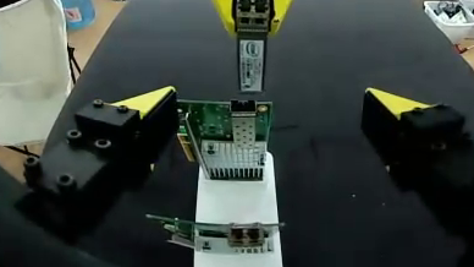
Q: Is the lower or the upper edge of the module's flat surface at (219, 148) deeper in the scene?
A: the lower edge
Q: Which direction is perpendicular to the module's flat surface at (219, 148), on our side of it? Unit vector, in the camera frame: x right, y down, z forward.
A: x=-0.02, y=0.84, z=-0.54
